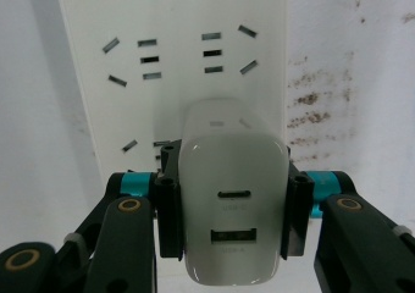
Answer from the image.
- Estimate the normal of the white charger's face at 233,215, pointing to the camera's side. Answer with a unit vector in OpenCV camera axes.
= (0.06, 0.35, -0.94)
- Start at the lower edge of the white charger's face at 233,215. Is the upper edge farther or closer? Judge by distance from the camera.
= Closer.
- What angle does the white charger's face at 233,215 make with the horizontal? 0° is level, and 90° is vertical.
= 1 deg.
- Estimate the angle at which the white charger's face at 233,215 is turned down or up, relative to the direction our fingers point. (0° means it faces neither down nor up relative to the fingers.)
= Down by 2 deg.
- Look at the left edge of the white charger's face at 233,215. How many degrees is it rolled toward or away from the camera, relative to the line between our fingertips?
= 0 deg.
